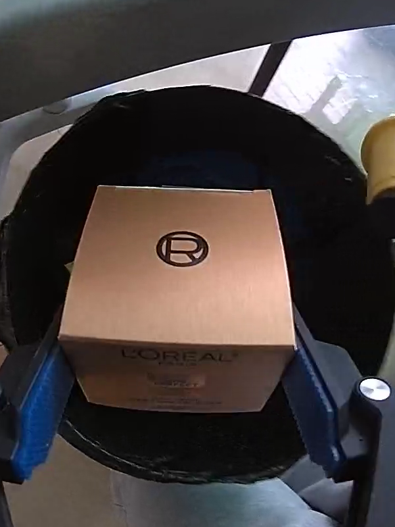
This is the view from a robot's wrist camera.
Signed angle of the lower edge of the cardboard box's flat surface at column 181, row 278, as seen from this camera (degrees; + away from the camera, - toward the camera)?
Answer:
-32
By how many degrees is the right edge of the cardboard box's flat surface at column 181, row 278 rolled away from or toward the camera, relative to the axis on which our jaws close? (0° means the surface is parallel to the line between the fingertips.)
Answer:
1 degree away
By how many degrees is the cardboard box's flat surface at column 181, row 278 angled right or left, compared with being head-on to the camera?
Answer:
3 degrees right
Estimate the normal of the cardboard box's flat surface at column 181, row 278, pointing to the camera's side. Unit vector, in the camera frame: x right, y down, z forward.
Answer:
[0.07, -0.56, -0.82]
